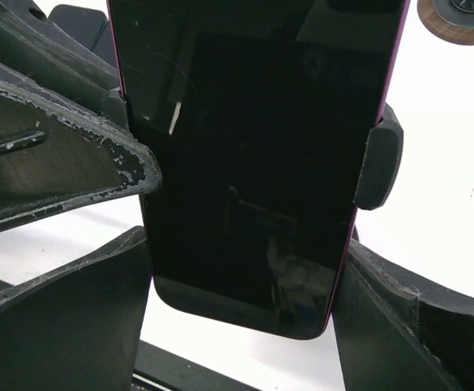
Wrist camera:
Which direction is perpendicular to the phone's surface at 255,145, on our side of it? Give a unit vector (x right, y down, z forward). (-0.21, 0.49, -0.85)
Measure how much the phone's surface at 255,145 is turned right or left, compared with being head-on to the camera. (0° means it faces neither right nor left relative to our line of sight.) 10 degrees left
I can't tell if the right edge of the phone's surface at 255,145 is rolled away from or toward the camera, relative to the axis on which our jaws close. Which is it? toward the camera
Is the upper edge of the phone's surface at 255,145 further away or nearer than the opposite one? nearer
